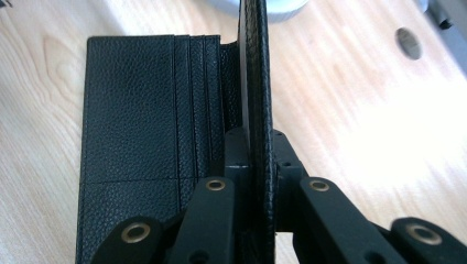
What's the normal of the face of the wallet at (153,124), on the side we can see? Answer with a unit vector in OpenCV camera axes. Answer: (0.16, -0.20, -0.97)
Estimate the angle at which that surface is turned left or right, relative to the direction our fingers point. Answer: Right by 10°
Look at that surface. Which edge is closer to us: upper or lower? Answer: The lower edge
